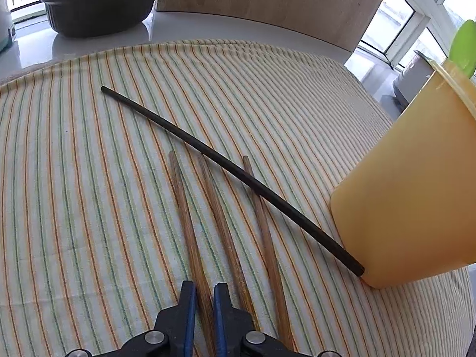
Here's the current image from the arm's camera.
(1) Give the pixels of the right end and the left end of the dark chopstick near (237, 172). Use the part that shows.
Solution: (362, 274) and (101, 87)
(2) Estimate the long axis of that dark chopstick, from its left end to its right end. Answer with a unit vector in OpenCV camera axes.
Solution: x=0.81, y=0.58, z=-0.11
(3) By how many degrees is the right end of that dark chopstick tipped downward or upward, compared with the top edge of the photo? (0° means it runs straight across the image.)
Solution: 36 degrees downward
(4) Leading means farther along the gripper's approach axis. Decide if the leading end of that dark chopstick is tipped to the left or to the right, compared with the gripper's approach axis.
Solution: To the left
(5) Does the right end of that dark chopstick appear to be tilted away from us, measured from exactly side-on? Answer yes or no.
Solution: No
